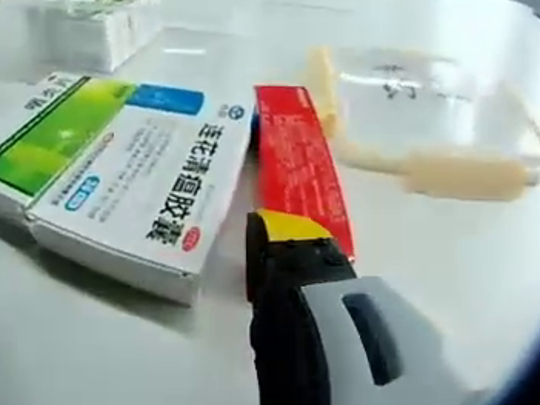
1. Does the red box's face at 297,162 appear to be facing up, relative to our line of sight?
yes
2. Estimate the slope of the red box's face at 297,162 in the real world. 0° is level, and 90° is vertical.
1°
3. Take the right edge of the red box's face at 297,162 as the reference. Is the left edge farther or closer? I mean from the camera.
closer
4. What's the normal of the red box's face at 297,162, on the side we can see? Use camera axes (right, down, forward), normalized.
(0.18, -0.65, -0.73)
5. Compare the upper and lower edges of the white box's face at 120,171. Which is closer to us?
lower
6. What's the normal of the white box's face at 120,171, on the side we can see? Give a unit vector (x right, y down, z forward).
(0.18, -0.63, -0.75)
